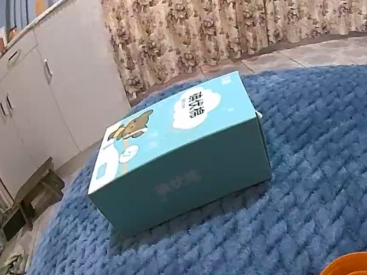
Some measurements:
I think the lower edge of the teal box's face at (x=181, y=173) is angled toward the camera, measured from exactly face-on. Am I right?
No.

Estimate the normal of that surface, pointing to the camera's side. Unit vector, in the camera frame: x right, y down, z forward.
x=-0.01, y=0.46, z=-0.89

